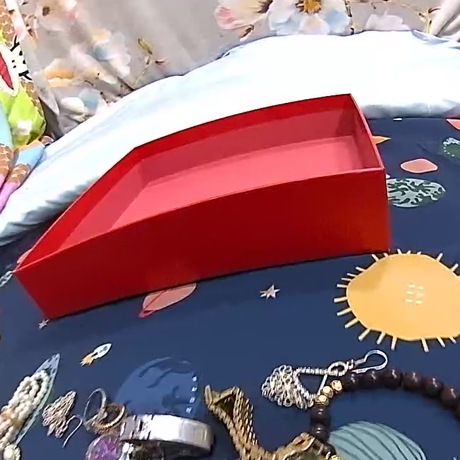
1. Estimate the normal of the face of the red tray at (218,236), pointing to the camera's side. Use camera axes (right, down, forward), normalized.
[-0.16, 0.52, -0.84]
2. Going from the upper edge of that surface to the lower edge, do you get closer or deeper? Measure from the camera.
deeper
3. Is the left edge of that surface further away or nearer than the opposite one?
further away
